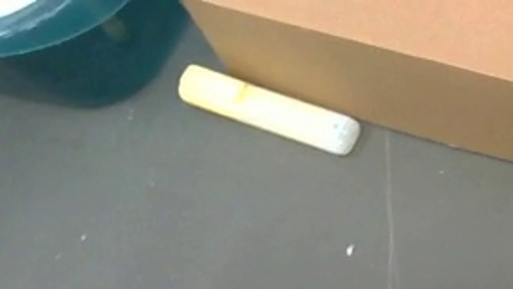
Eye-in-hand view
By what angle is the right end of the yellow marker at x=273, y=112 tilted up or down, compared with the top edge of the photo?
19 degrees down.
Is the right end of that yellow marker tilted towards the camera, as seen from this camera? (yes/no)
Yes.
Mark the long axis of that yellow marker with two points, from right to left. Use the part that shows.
x=357, y=141 and x=179, y=80
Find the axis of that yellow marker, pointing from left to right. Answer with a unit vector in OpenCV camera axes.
[0.78, 0.22, -0.58]
